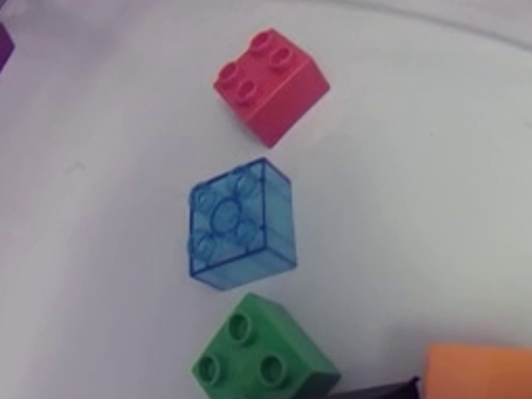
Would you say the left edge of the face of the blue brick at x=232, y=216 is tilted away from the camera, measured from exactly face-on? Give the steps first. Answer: Normal (right, down, forward): [-0.53, -0.37, -0.76]
Result: Yep.
